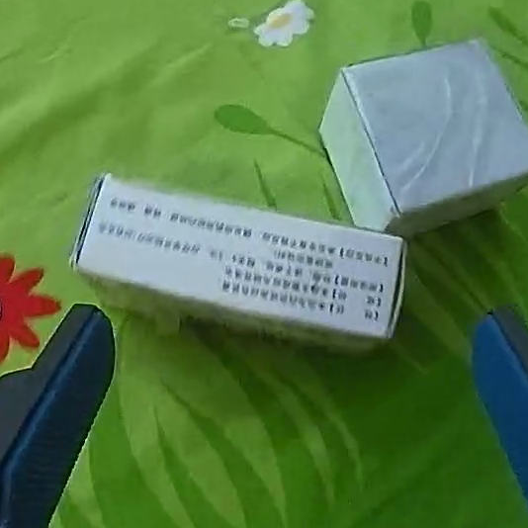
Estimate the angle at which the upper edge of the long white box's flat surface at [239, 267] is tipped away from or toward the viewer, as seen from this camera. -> 13° away from the viewer
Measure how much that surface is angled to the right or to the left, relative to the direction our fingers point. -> 1° to the right
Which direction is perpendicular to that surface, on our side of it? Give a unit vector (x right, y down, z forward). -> [-0.01, -0.22, -0.98]
